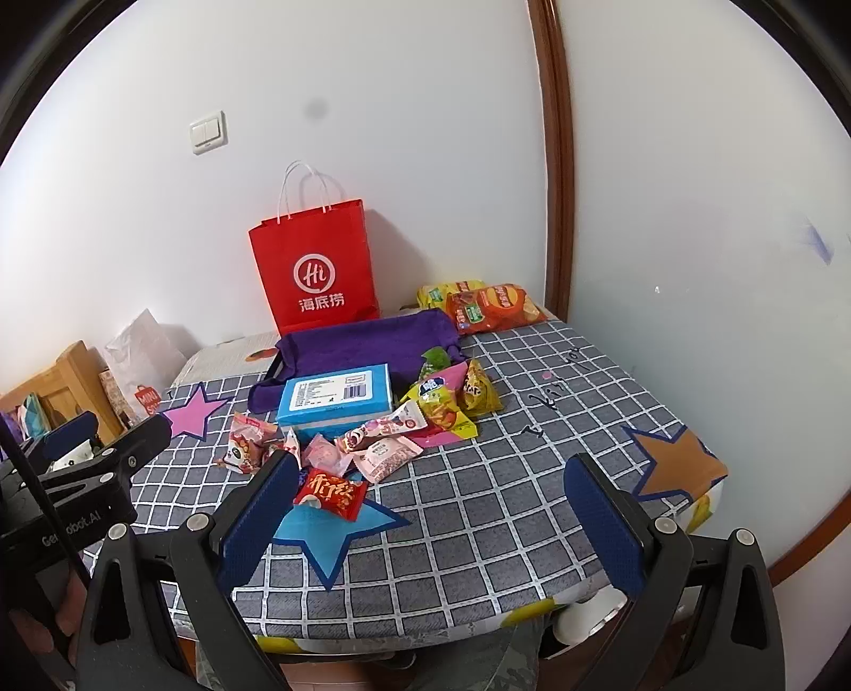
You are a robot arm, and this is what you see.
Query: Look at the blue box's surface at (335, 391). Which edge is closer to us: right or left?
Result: the right edge
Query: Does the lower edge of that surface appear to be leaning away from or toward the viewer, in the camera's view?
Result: toward the viewer
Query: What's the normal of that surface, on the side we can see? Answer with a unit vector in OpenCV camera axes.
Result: (-0.09, -0.84, -0.53)
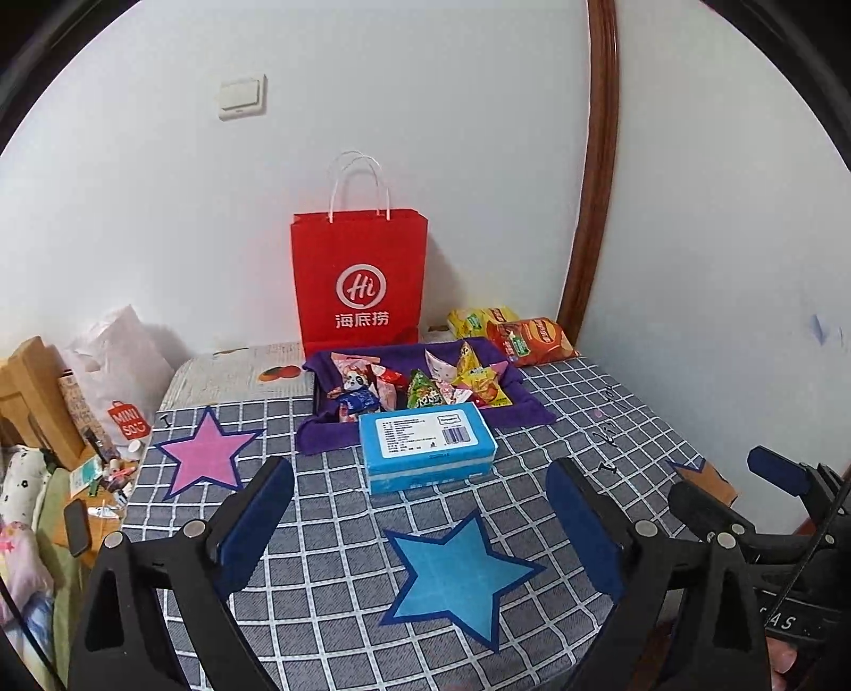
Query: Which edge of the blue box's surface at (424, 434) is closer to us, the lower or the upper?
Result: the lower edge
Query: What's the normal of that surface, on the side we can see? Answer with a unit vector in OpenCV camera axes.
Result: (0.06, -0.85, -0.52)
